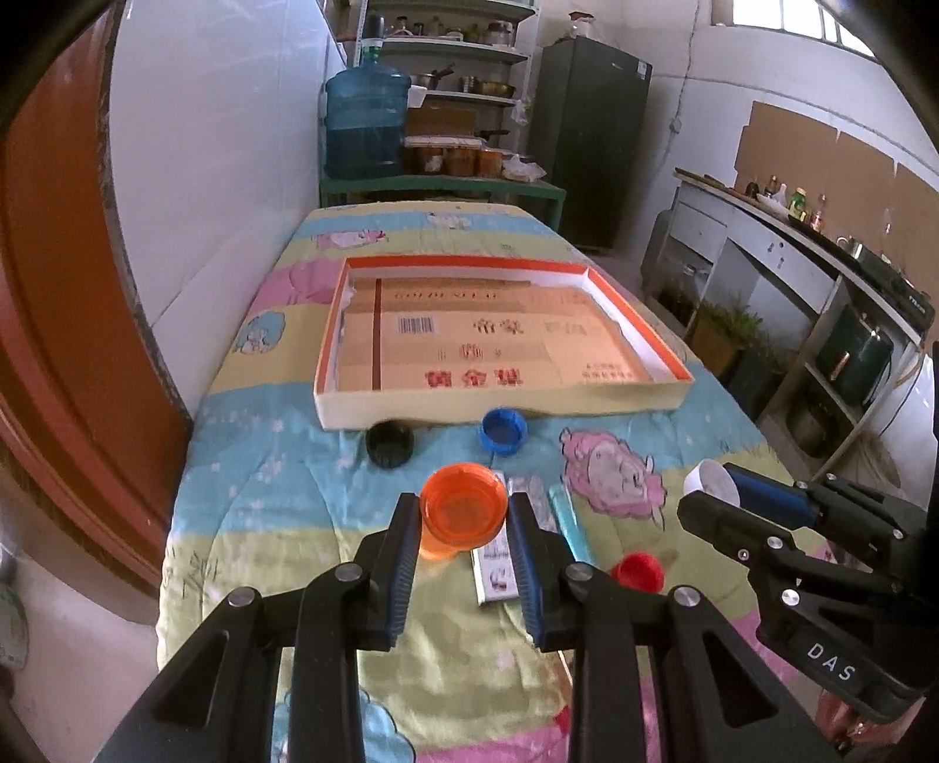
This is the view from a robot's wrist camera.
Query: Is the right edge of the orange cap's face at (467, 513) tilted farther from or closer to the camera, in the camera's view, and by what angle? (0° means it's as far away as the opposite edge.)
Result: Farther from the camera by 1 degree.
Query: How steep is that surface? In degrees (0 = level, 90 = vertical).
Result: 32 degrees.
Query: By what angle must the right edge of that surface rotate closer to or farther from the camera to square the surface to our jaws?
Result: 0 degrees.
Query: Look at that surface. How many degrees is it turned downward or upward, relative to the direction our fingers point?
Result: Upward by 29 degrees.
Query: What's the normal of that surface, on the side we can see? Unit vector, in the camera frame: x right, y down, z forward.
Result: (0.02, -0.30, -0.95)
